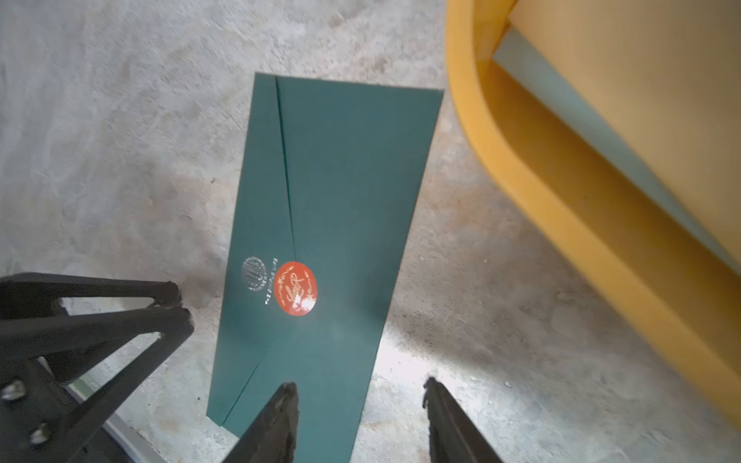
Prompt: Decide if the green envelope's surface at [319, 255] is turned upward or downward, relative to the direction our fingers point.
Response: Upward.

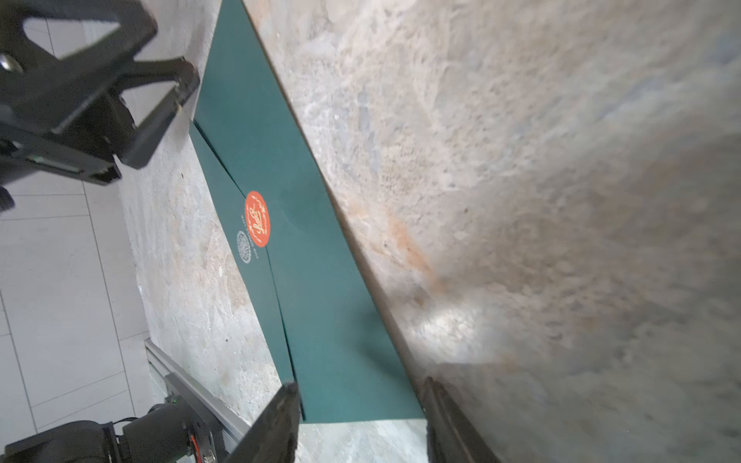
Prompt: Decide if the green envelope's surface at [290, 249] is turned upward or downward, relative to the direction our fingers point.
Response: Upward.

